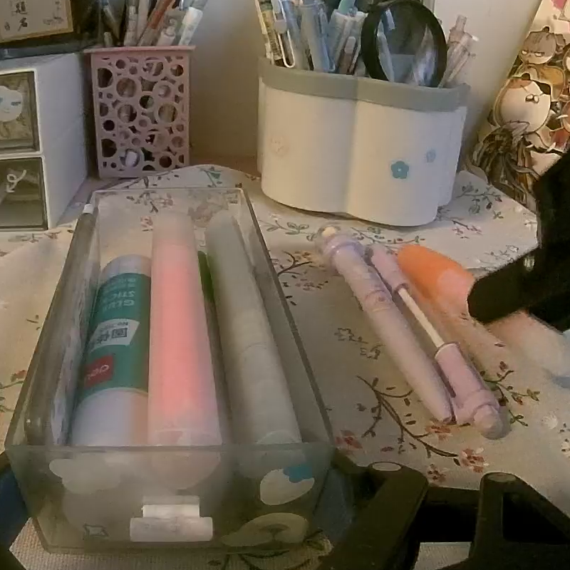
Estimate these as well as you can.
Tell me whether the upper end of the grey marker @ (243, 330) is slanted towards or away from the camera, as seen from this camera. away
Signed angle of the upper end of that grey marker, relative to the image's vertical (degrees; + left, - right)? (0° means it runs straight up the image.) 12
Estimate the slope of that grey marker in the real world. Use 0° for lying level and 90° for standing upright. 1°
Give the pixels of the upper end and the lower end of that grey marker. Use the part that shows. (216, 211) and (268, 449)
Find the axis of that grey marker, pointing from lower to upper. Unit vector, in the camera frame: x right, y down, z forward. [-0.19, -0.50, 0.85]
